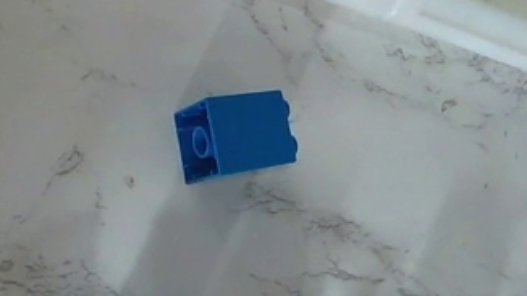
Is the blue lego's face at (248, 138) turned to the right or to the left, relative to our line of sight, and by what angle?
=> to the right by 31 deg
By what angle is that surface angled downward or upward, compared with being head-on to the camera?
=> upward by 11 deg
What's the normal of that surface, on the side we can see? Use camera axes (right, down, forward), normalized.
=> [0.53, -0.15, -0.83]
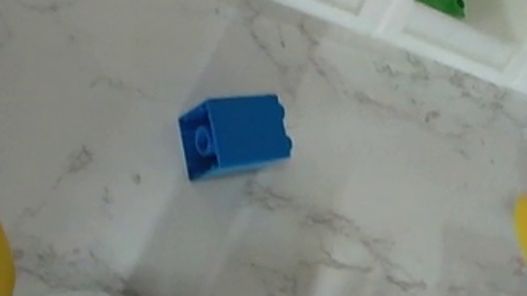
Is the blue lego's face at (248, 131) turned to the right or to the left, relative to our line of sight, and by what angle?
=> to the right by 30 deg
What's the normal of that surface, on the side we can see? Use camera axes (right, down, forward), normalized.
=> [0.51, -0.22, -0.83]
